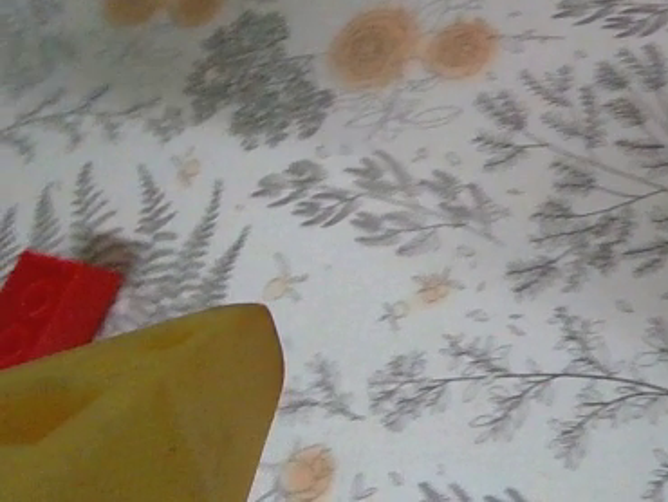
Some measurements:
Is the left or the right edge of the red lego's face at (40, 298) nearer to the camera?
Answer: Right
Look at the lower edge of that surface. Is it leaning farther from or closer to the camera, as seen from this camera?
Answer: Closer
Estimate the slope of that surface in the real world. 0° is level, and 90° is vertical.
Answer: 5°
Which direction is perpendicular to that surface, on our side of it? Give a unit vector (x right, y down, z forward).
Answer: (-0.47, -0.18, -0.86)
